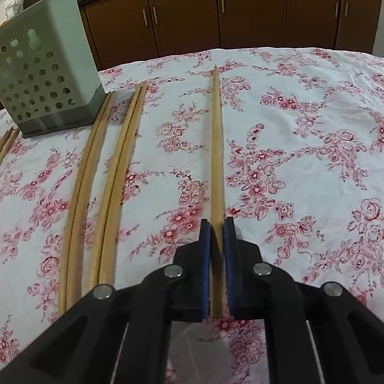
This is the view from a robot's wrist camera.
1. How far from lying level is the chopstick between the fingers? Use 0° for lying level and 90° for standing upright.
1°
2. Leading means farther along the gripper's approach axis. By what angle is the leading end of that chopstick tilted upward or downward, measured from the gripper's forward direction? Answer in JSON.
{"direction": "up", "degrees": 35}
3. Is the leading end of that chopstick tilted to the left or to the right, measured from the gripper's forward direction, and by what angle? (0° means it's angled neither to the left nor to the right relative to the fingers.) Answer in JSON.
{"direction": "none", "degrees": 0}
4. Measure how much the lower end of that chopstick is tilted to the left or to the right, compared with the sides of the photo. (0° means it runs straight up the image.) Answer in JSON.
{"direction": "none", "degrees": 0}
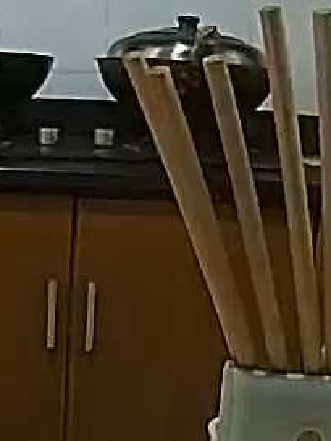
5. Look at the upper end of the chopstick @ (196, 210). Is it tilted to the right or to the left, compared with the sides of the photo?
left
